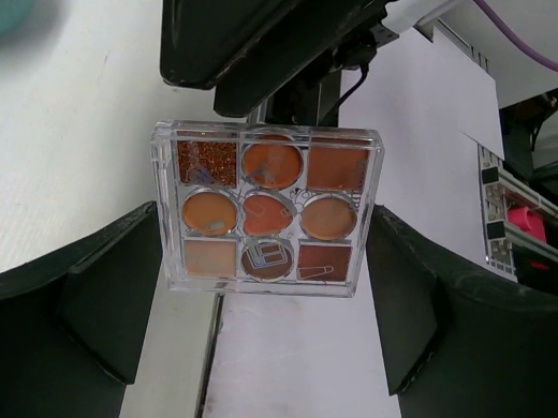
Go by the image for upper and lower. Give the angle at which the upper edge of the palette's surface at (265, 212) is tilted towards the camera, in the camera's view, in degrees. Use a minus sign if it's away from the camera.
37
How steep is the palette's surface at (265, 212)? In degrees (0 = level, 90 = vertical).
60 degrees
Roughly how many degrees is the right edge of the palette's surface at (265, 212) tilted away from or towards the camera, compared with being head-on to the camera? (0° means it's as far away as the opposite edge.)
towards by 2 degrees
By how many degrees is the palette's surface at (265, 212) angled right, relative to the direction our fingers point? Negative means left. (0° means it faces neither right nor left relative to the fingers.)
1
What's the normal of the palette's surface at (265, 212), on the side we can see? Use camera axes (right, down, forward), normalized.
(0.00, 0.59, -0.81)
